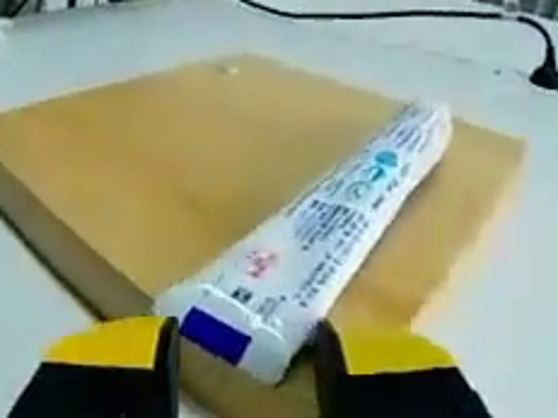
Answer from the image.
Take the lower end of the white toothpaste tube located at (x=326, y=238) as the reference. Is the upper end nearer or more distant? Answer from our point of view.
more distant

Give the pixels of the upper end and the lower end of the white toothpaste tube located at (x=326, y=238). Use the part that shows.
(x=444, y=108) and (x=199, y=359)

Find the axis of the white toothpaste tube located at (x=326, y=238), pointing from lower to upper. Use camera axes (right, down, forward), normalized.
x=0.54, y=-0.44, z=0.72

